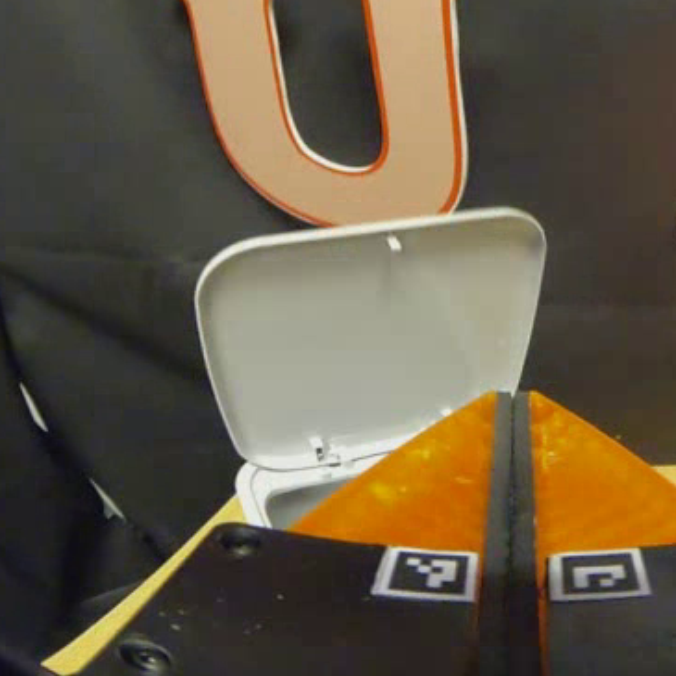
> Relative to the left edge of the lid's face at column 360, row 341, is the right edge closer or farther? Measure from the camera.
farther
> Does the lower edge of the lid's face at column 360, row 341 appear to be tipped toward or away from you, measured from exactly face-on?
away
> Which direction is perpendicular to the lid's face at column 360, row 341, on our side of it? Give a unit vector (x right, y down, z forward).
(0.33, 0.58, -0.74)
